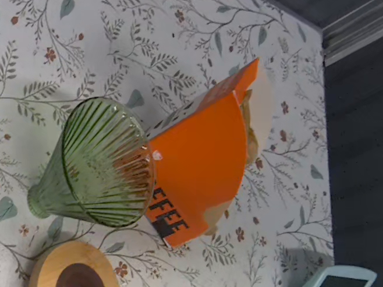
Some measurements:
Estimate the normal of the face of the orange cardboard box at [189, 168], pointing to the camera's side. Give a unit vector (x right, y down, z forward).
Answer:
x=-0.32, y=0.47, z=-0.82
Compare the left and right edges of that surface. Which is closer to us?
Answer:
The right edge
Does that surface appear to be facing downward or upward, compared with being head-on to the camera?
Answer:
Downward
